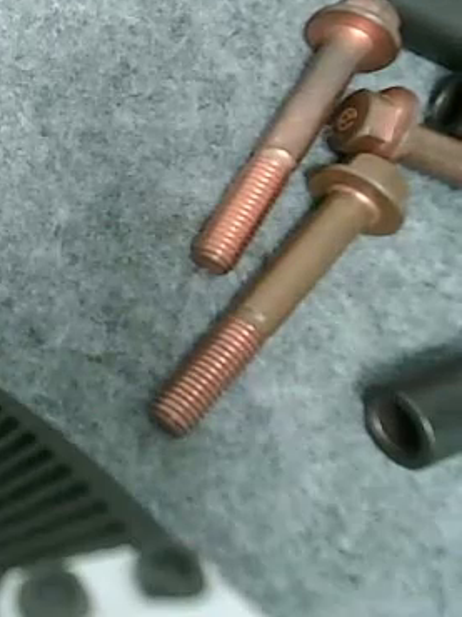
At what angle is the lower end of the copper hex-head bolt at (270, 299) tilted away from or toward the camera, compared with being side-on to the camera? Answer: 25 deg toward
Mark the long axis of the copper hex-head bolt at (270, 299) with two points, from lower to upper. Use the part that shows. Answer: (161, 427) and (388, 161)
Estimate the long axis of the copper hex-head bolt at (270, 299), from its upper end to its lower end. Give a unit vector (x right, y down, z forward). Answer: x=-0.59, y=0.72, z=-0.37
